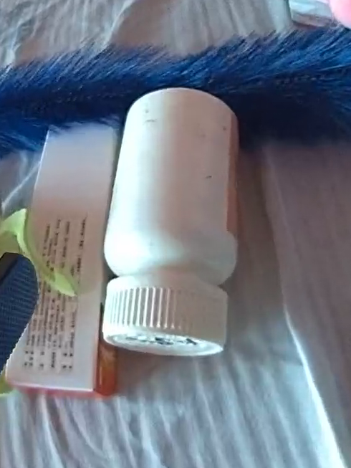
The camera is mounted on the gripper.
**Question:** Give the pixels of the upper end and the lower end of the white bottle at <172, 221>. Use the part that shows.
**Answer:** <185, 89> and <160, 353>

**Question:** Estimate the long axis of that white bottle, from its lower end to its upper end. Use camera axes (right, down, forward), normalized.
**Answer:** (0.08, -0.94, 0.34)

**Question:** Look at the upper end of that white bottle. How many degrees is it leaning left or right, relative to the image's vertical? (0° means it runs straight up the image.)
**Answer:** 5 degrees right

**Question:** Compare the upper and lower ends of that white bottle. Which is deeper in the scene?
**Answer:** Upper

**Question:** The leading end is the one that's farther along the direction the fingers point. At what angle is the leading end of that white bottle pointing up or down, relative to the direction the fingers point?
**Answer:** 41 degrees up

